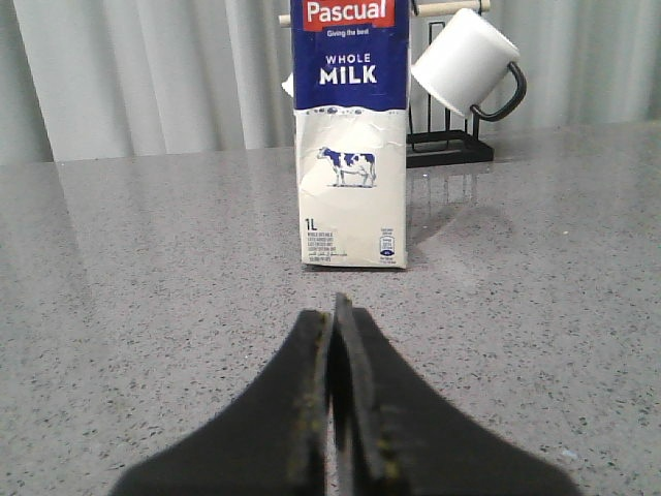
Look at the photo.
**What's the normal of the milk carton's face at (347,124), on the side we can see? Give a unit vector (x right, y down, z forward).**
(-0.20, 0.35, -0.92)

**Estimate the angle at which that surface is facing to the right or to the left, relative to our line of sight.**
To the left by 10 degrees

